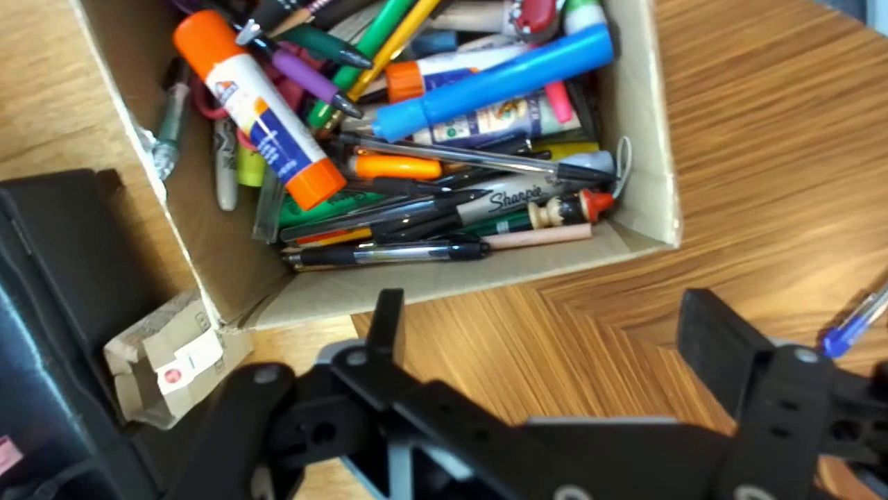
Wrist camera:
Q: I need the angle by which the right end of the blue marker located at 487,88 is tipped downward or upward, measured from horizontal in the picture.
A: 21° up
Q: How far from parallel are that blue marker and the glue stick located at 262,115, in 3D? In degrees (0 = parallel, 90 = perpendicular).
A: 73°
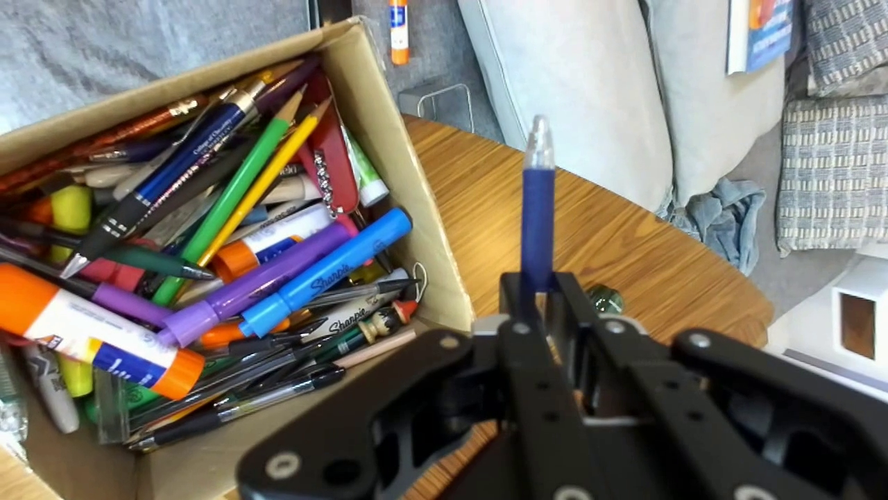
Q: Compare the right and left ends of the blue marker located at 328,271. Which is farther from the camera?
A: Right
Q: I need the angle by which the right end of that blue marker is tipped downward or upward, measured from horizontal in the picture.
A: 35° up
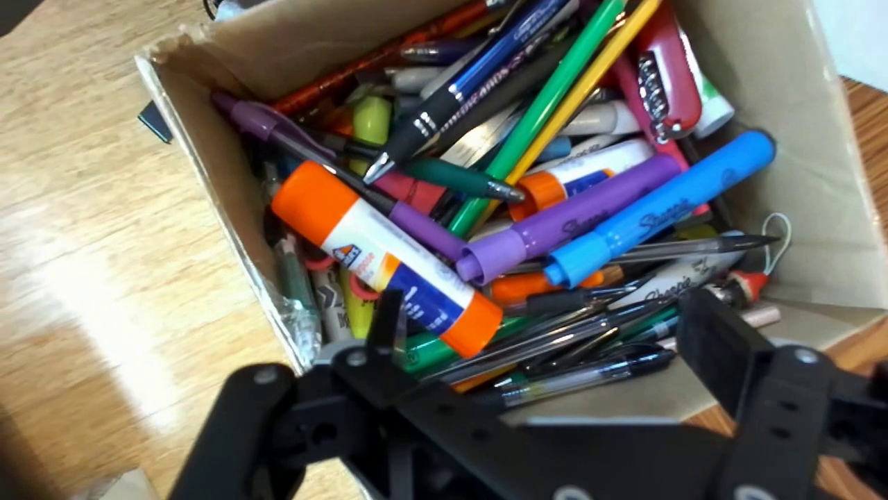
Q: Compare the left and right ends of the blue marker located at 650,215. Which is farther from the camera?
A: Right
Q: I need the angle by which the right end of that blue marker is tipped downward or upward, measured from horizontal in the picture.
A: 32° up
